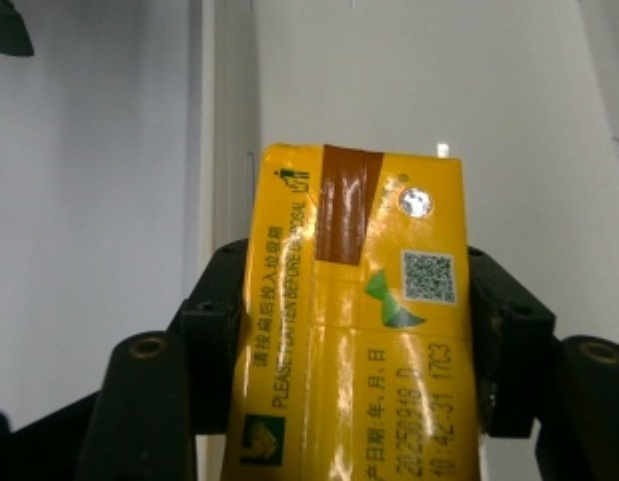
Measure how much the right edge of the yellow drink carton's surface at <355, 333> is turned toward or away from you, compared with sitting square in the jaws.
0 degrees
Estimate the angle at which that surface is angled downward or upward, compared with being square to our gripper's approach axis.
37 degrees up
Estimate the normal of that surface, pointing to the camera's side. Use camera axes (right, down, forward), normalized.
(0.03, -0.33, -0.94)
